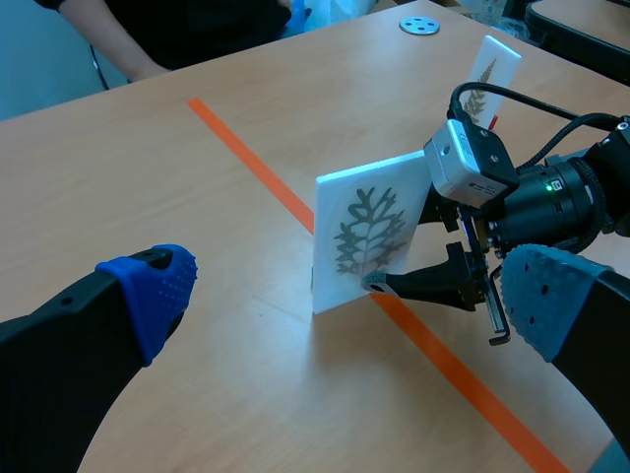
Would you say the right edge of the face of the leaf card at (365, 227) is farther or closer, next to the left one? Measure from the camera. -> Farther.
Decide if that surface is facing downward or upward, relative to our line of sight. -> Downward.
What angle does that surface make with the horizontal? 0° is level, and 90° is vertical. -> 88 degrees.
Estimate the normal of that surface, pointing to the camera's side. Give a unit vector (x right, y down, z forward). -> (0.33, 0.70, -0.63)
